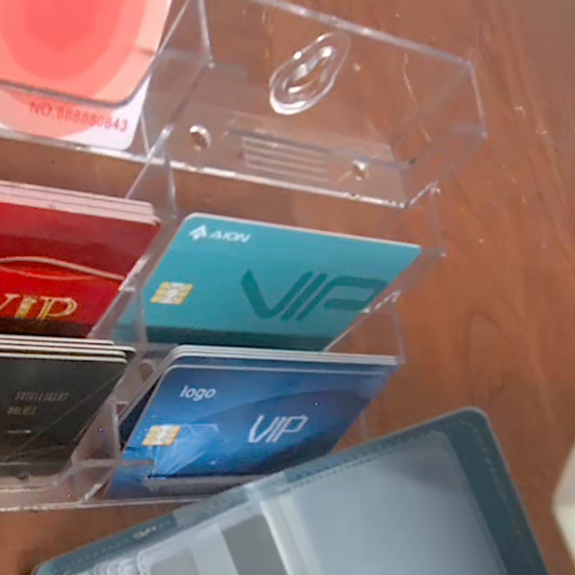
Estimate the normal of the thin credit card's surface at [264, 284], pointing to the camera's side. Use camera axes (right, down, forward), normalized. (0.40, 0.75, -0.53)
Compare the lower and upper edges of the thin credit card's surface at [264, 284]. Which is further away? lower
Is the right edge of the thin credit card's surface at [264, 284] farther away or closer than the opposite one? farther away
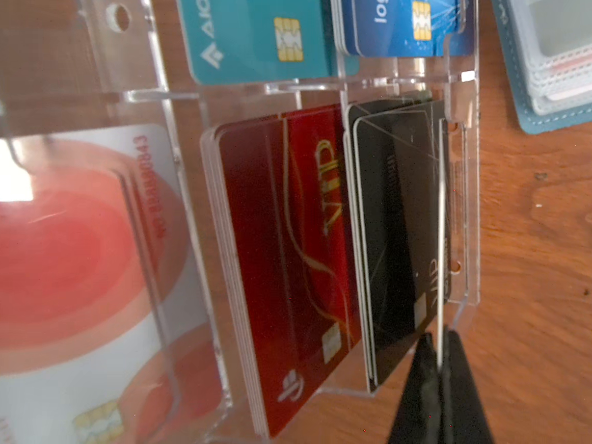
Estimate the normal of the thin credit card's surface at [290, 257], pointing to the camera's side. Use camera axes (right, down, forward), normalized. (0.63, 0.20, -0.75)
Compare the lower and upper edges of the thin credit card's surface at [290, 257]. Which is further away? lower
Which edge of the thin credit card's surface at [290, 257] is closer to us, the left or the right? left
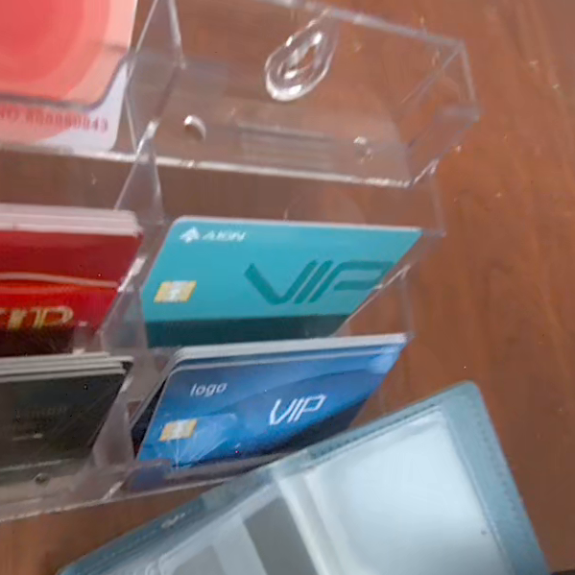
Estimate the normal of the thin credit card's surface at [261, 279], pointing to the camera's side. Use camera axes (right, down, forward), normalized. (0.41, 0.74, -0.53)
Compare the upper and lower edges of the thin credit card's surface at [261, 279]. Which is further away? lower
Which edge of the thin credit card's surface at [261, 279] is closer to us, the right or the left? left
